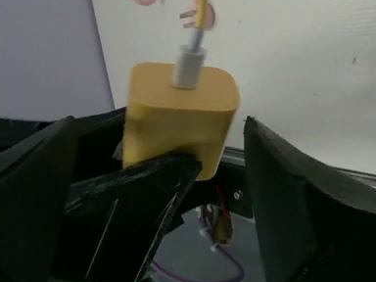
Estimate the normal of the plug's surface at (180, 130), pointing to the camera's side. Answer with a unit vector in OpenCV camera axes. x=0.07, y=0.73, z=-0.68
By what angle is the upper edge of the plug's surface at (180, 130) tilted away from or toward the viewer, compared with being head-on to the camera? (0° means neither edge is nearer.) toward by 45°
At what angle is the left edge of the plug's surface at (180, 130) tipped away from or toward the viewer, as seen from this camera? toward by 4°
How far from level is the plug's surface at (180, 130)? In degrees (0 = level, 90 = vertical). 58°
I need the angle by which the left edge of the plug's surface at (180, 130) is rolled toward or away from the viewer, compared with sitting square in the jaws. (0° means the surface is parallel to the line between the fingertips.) toward by 3°
